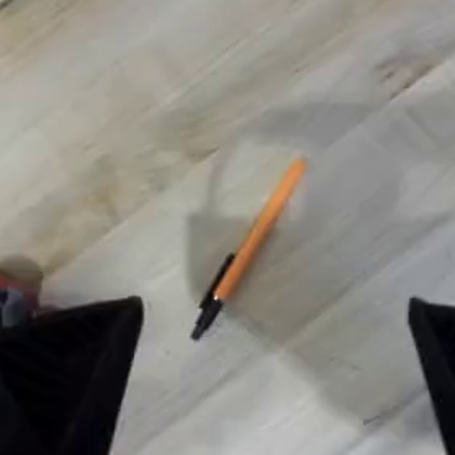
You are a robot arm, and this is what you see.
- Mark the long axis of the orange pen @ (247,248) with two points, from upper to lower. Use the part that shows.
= (303,160) and (190,337)
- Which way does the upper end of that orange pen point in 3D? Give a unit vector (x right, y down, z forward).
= [0.54, -0.84, 0.00]
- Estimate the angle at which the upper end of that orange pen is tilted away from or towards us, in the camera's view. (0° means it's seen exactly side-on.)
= Towards by 1°.
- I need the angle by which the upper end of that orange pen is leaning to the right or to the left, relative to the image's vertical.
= Right by 33°.
